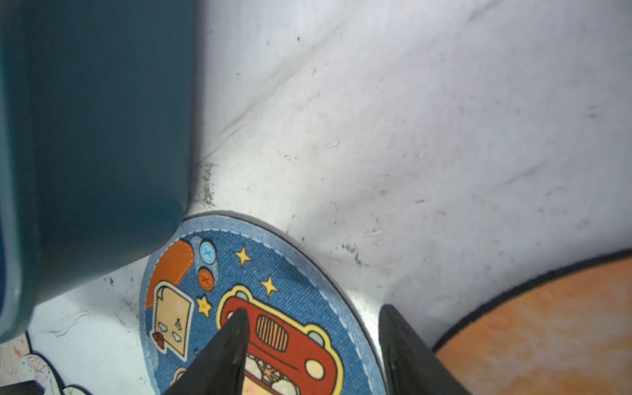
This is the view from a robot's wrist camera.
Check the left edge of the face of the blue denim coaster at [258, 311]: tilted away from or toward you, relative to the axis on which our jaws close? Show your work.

Normal (right, down, forward): x=-0.37, y=0.12, z=-0.92
Line between the fingertips: x=1.00, y=0.01, z=0.01
Result: away from me

